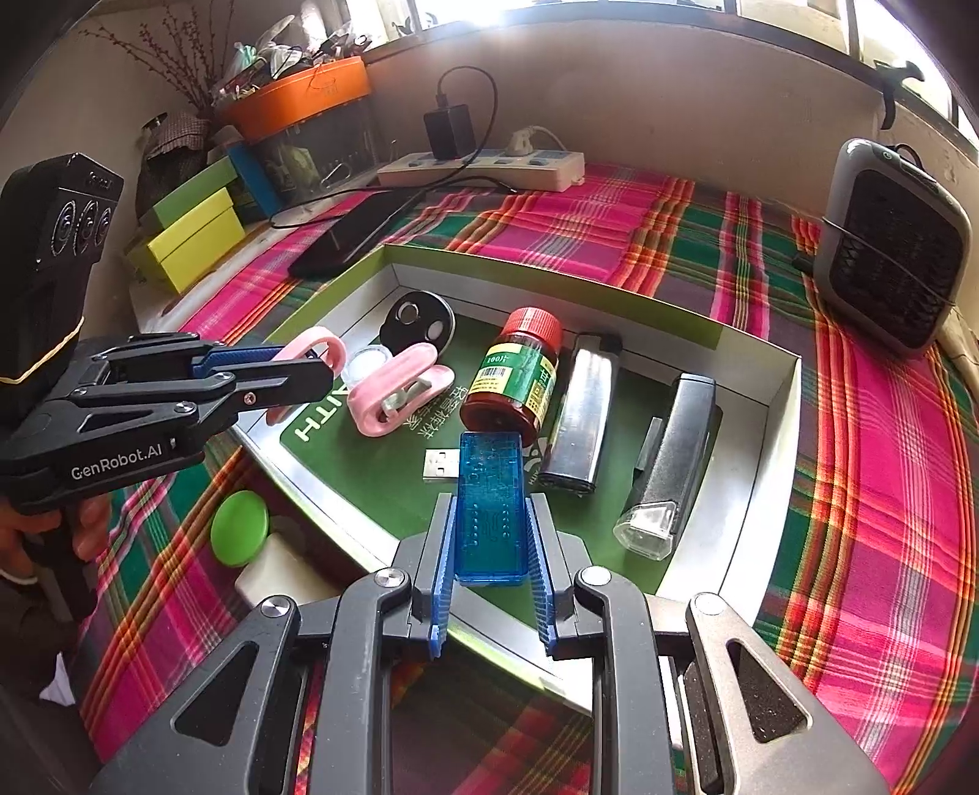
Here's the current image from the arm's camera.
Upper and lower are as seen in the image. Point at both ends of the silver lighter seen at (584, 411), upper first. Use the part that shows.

(605, 332) and (560, 489)

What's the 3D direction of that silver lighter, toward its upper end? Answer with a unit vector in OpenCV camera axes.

[0.36, -0.77, 0.53]

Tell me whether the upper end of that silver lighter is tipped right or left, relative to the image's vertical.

right

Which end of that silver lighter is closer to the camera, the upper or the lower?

the lower end

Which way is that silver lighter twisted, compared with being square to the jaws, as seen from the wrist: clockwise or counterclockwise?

clockwise

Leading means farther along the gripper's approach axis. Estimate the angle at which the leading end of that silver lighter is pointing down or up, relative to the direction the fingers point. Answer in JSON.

{"direction": "up", "degrees": 43}

